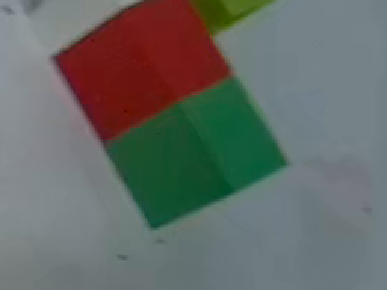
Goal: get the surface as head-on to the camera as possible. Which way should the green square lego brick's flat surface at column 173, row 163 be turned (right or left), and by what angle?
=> turn it 33 deg right
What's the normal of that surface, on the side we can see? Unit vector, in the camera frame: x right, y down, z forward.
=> (-0.50, 0.29, -0.81)
